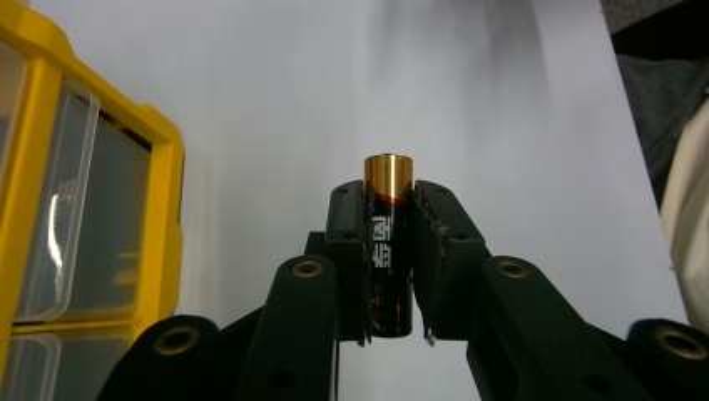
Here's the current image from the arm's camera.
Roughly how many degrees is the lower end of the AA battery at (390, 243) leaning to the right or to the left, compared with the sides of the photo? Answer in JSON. {"direction": "none", "degrees": 0}
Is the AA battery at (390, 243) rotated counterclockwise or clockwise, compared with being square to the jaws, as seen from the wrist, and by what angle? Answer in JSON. {"direction": "CW", "degrees": 1}
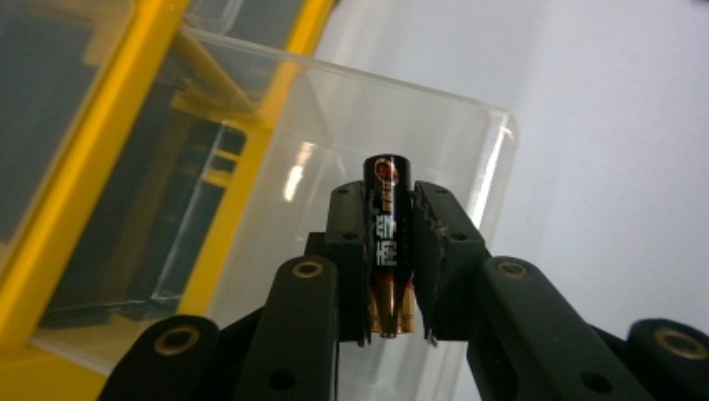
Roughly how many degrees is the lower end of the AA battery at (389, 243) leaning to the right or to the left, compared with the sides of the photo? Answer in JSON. {"direction": "right", "degrees": 2}
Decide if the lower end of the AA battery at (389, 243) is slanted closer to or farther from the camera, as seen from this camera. Closer.
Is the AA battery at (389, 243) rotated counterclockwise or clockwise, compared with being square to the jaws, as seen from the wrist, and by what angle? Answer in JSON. {"direction": "none", "degrees": 0}
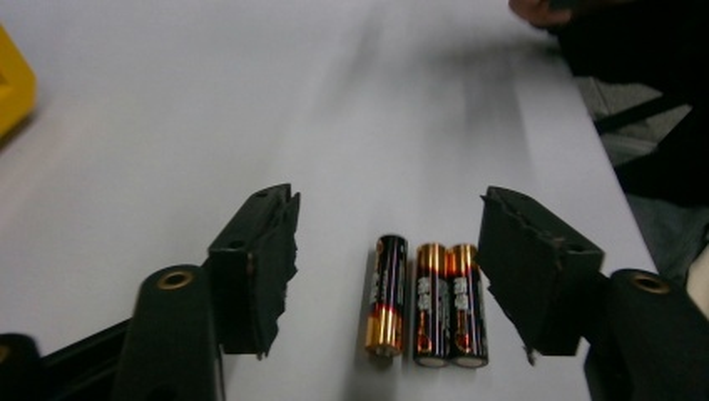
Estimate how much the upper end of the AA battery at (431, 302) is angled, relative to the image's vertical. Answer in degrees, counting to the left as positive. 1
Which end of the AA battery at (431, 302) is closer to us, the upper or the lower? The lower end.
